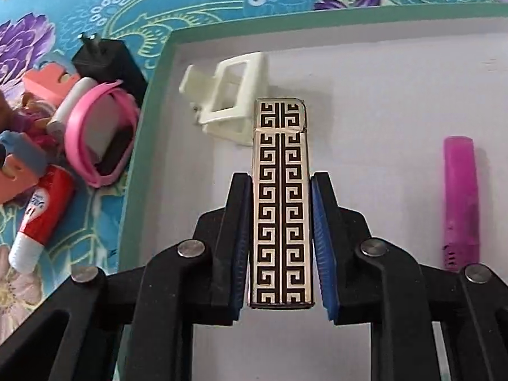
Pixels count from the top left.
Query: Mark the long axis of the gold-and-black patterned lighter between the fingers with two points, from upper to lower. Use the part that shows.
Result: column 280, row 98 and column 283, row 309
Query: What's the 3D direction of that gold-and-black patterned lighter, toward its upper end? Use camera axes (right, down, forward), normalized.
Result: x=0.03, y=-0.89, z=0.45
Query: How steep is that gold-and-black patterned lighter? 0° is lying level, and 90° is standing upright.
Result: 4°
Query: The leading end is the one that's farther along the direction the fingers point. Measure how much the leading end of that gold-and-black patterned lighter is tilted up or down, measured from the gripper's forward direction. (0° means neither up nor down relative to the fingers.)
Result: up by 33°
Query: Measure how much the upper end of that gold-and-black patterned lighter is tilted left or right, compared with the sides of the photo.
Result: left by 1°
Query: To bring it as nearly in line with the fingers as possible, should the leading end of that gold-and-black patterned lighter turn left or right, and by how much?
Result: 0°
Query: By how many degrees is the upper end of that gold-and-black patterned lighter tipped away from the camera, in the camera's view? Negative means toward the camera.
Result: 27
